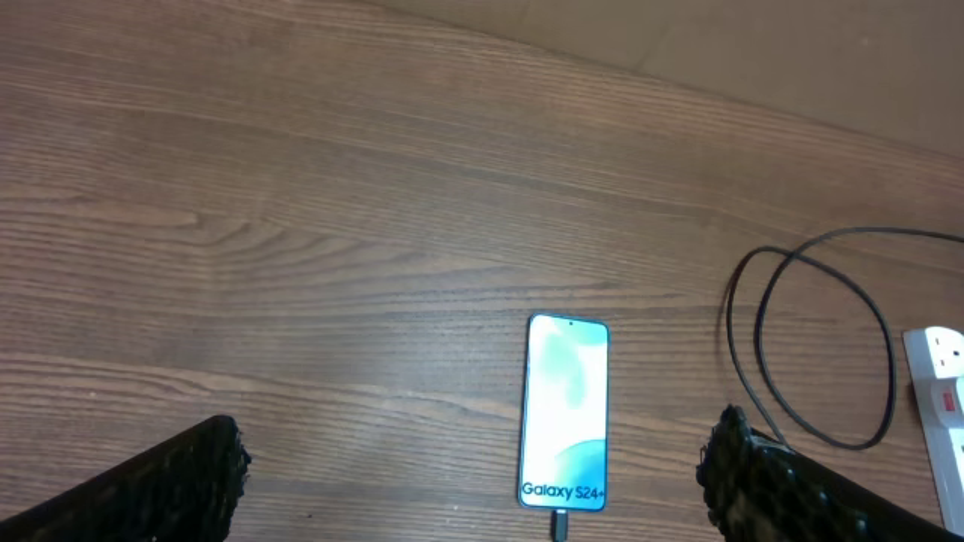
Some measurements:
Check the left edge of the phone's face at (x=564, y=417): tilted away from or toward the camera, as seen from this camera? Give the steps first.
Normal (right, down, forward): x=0.21, y=-0.29, z=-0.93
Result: Toward.
